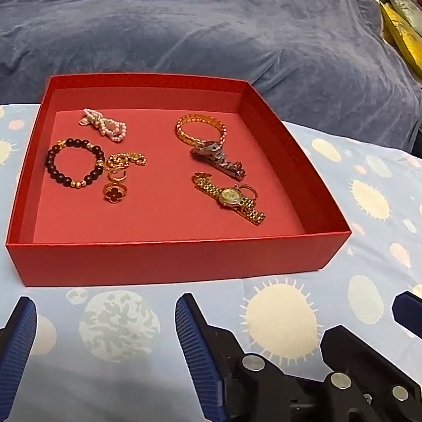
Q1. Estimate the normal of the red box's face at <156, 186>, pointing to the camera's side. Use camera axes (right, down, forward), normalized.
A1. [0.24, -0.66, -0.71]

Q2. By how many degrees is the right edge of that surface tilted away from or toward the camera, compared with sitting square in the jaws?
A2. Toward by 1 degree

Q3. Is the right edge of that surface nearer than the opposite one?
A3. Nope

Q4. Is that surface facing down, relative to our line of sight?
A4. Nope

